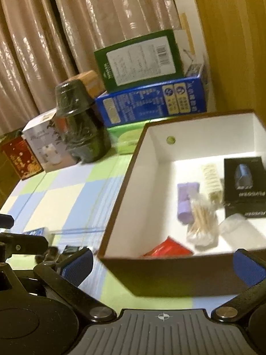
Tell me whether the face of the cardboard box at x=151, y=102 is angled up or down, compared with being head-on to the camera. Down.
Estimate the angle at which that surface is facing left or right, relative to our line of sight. 15 deg left.
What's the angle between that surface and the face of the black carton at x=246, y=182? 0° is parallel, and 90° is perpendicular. 89 deg.
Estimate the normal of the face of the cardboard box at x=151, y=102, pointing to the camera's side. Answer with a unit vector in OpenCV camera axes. [-0.30, 0.64, -0.71]
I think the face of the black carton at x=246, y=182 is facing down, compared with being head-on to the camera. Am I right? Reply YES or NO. NO
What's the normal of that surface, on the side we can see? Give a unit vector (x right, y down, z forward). [-0.35, -0.76, -0.55]
